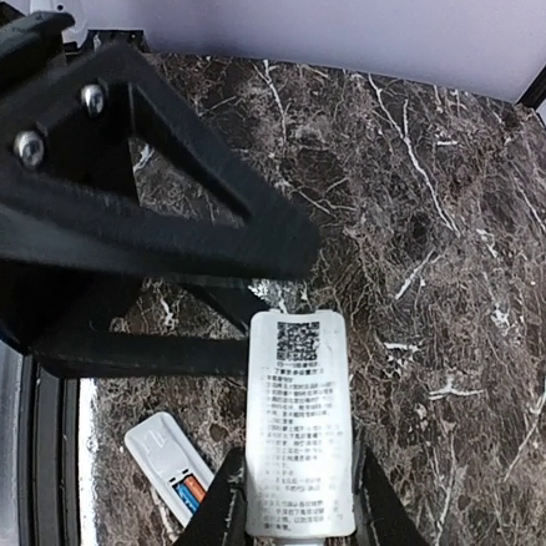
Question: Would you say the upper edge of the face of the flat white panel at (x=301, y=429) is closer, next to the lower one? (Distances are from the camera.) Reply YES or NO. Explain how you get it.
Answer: Normal (right, down, forward): (0.00, -0.52, -0.86)
Result: NO

